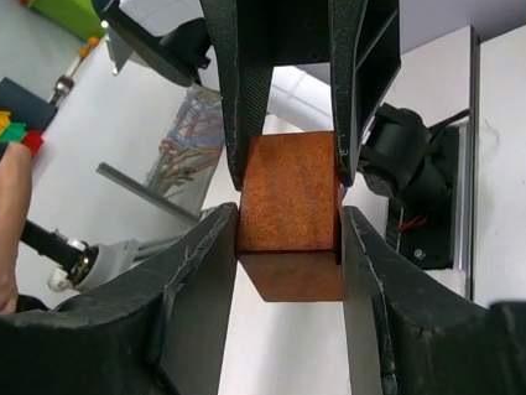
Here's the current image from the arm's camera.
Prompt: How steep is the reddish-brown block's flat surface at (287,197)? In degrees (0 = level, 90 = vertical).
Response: 34°

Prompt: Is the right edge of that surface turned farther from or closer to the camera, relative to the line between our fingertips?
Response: closer

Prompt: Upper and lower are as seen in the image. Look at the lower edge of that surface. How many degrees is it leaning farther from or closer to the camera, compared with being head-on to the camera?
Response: 28° closer

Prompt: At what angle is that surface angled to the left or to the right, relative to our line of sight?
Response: 13° left

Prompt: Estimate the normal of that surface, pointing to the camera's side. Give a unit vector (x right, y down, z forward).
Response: (-0.24, -0.45, -0.86)

